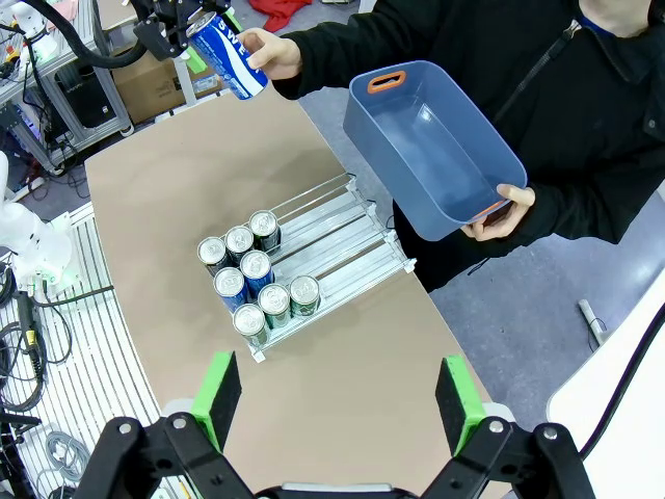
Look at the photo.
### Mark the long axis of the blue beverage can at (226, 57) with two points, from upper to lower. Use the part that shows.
(198, 20) and (255, 96)

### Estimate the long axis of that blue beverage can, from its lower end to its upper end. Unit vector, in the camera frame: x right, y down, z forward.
[-0.41, -0.50, -0.76]

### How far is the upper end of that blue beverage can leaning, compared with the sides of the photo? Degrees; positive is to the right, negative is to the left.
-37

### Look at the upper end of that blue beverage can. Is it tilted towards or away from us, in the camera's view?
towards

